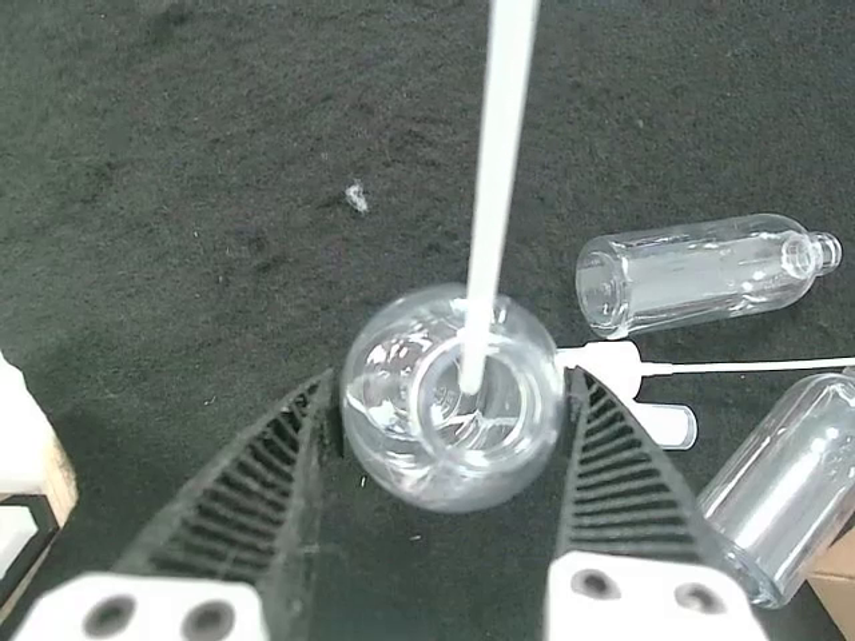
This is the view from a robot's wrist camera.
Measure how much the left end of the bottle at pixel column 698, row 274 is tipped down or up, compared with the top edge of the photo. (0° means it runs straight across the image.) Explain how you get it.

Ends: left column 578, row 297; right column 840, row 247
Result: down by 11 degrees

